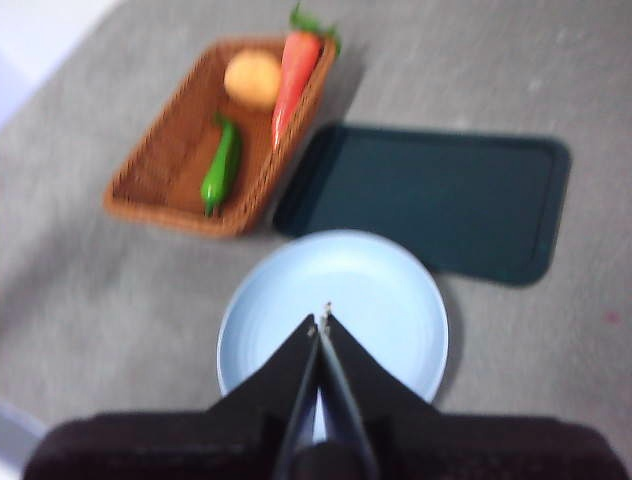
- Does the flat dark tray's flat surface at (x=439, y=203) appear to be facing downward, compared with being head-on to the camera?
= no
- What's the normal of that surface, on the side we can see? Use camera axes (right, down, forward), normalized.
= x=-0.31, y=-0.49, z=-0.81
